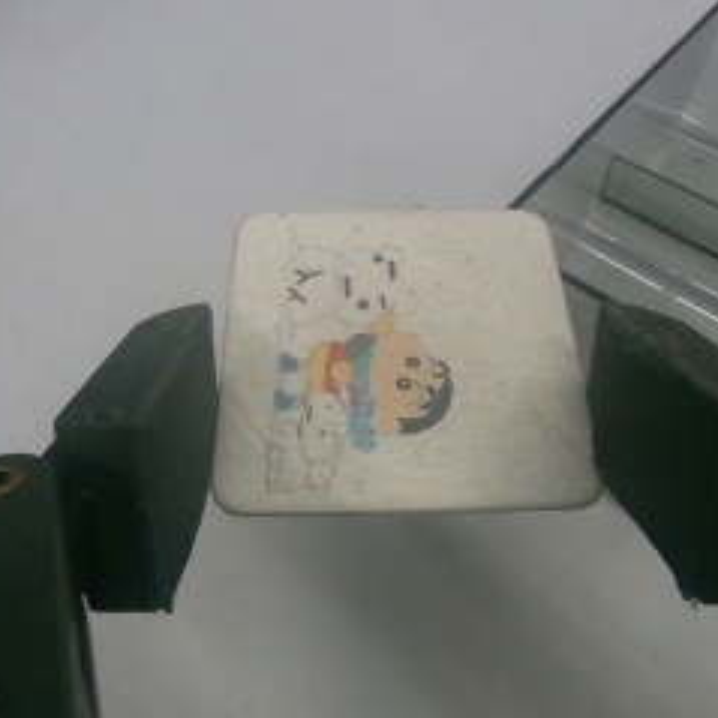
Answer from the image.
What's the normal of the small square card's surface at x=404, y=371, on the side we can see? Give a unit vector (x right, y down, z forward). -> (-0.01, -0.44, -0.90)
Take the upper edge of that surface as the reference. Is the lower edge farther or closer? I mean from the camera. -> closer
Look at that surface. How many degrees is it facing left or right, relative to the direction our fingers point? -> 1 degree left
